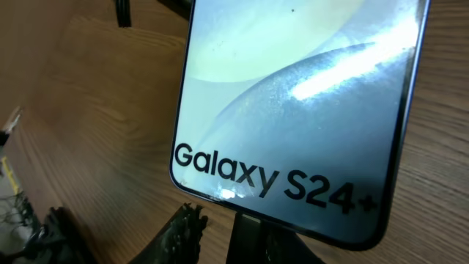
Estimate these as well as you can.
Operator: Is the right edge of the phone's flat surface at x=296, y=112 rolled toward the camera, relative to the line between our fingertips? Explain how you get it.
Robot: Normal (right, down, forward): [-0.44, -0.03, -0.90]
Line between the fingertips: [1.00, 0.01, 0.00]
Result: yes
